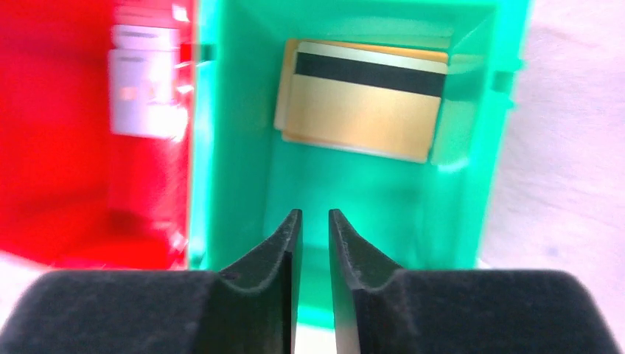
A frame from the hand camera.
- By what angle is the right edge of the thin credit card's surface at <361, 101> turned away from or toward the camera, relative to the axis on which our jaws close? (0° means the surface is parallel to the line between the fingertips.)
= Toward by 9 deg
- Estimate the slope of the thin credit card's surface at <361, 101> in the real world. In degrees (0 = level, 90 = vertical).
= 4 deg
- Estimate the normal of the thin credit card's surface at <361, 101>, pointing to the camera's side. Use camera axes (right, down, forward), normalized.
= x=-0.17, y=0.16, z=-0.97
